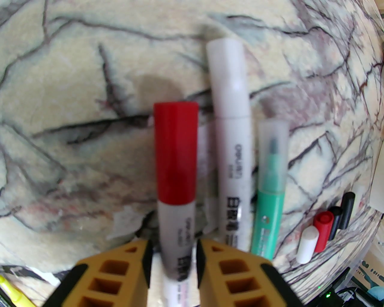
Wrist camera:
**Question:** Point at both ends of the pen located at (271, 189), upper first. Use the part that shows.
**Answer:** (273, 119) and (261, 258)

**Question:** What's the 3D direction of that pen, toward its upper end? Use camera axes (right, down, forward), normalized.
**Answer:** (-0.06, -0.98, -0.20)

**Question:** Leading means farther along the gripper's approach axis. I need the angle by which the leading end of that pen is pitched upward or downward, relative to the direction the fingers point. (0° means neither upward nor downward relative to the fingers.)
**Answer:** 72 degrees upward

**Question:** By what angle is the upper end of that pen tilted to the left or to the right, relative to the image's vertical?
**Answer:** 5 degrees to the right

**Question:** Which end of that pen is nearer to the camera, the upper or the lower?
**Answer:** The upper end

